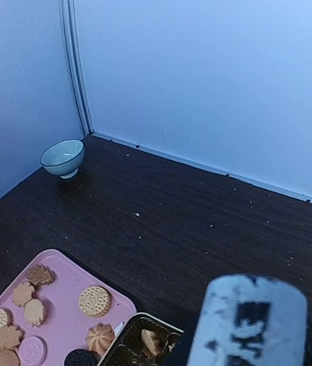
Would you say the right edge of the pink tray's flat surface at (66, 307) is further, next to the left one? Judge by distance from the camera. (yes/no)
no

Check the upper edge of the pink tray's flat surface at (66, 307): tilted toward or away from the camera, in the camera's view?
away

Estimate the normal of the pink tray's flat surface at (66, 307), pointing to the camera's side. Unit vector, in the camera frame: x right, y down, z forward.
(-0.15, -0.79, -0.60)

